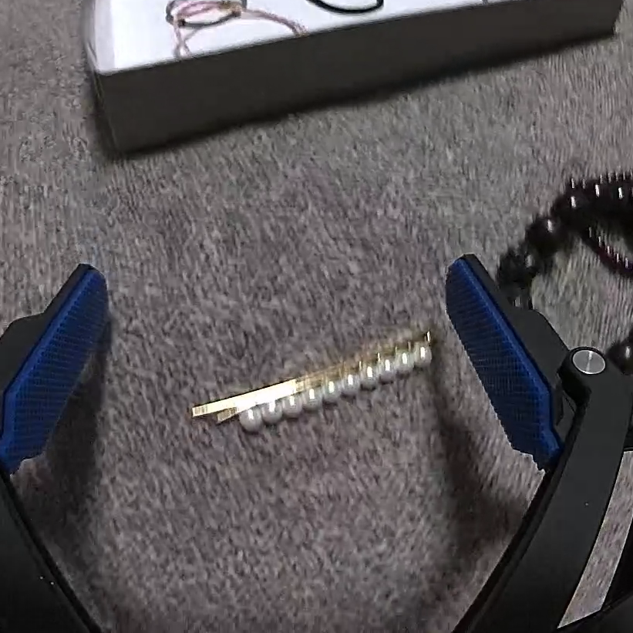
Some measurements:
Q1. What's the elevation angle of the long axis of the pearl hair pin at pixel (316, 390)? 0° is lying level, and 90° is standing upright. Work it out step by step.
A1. Ends: left (194, 424); right (435, 343)
Axis, right to left (right, down, forward): (-0.93, 0.30, -0.22)
Up: (0.03, -0.43, -0.90)
Result: 2 degrees

